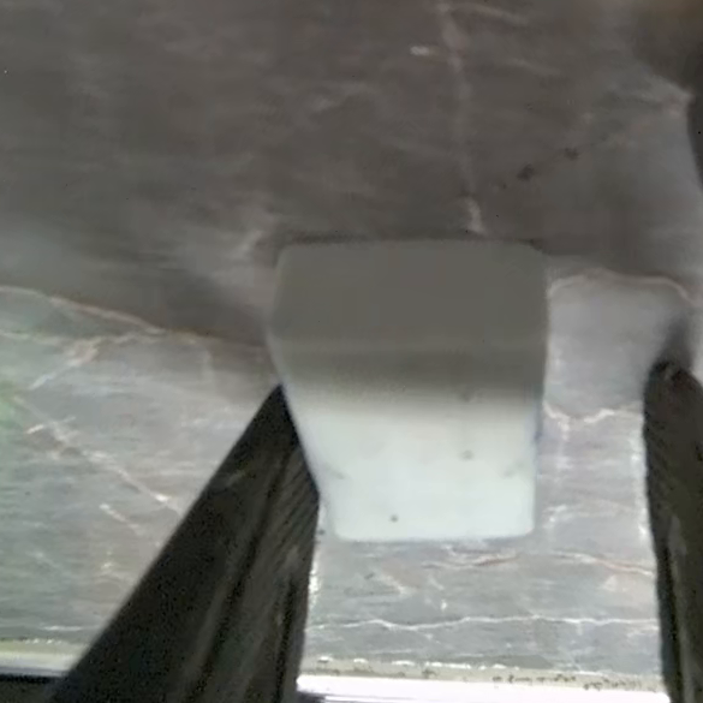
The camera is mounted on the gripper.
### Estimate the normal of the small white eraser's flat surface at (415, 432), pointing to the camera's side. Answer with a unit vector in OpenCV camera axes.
[-0.07, 0.86, -0.51]

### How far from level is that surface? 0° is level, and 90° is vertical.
5 degrees

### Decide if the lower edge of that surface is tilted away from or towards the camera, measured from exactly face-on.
Away

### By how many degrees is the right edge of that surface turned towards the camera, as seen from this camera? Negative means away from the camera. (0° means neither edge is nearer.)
2

